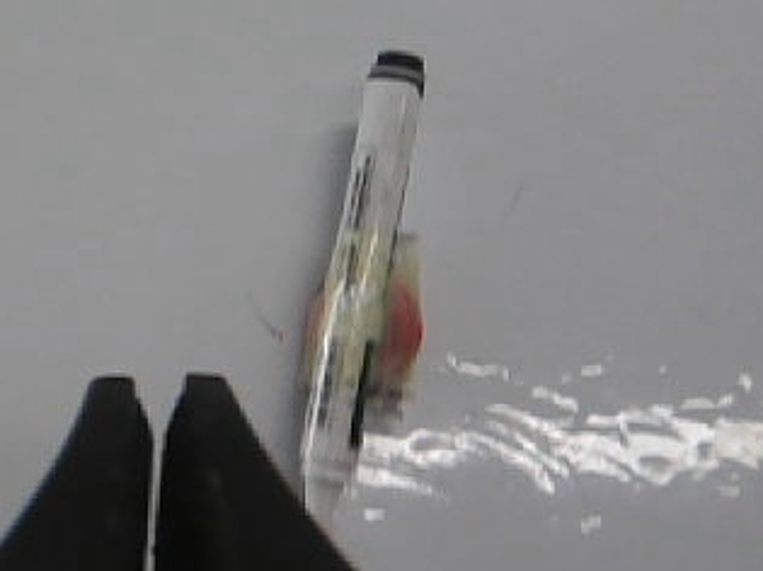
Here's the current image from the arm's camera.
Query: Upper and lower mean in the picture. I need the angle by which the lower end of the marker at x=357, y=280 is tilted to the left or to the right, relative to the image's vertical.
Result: 10 degrees left
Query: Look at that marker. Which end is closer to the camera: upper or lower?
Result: lower
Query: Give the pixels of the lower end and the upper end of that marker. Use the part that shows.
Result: x=315, y=519 and x=399, y=51
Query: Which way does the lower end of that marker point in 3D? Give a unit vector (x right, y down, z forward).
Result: x=-0.17, y=0.91, z=-0.37
